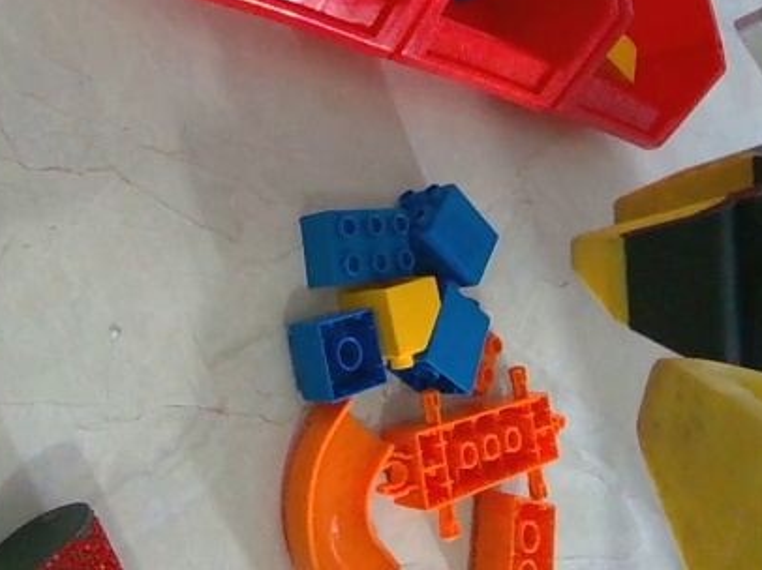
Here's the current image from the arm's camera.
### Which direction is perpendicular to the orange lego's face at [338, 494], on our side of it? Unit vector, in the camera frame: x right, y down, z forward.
[0.63, -0.09, -0.77]

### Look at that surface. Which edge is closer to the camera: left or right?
left

